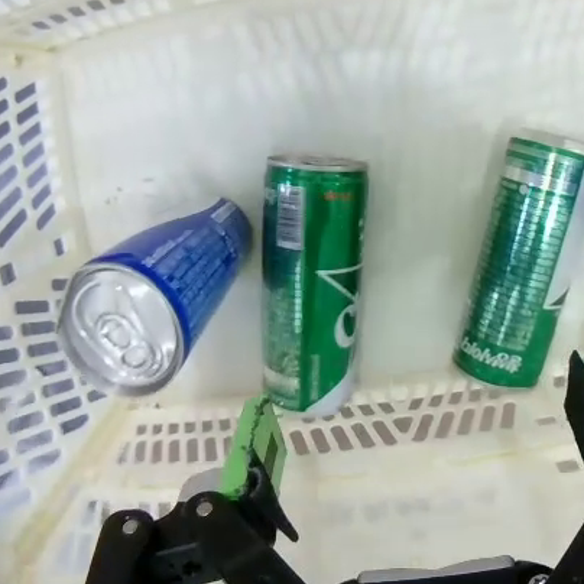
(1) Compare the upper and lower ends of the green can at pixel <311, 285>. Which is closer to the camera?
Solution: the upper end
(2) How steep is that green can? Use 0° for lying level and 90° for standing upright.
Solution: 2°
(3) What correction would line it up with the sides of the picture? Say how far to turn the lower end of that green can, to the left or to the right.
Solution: turn it 3° to the right
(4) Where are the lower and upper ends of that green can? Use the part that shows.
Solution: <306, 415> and <319, 156>
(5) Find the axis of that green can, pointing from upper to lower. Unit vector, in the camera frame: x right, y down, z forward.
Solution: x=-0.04, y=0.93, z=0.37
